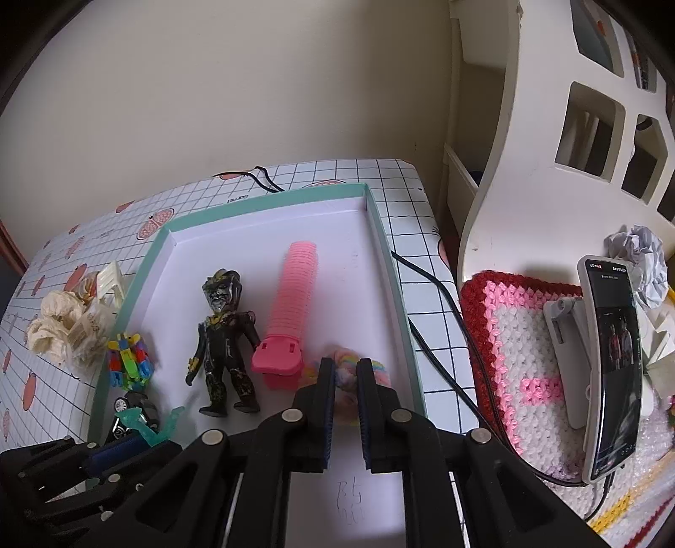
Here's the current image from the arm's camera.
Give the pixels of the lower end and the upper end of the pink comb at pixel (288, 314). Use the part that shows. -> (272, 387) and (308, 241)
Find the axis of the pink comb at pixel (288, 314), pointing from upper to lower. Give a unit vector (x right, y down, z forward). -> (-0.10, 0.71, -0.70)
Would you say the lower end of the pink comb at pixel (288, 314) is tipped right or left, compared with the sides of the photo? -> Left
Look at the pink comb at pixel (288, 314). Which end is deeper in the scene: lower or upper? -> Upper
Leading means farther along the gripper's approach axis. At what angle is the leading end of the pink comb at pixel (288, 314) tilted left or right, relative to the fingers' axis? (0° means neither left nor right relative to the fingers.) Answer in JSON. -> {"direction": "right", "degrees": 6}
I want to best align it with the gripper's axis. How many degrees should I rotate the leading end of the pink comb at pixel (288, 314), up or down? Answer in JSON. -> {"turn": "down", "degrees": 36}
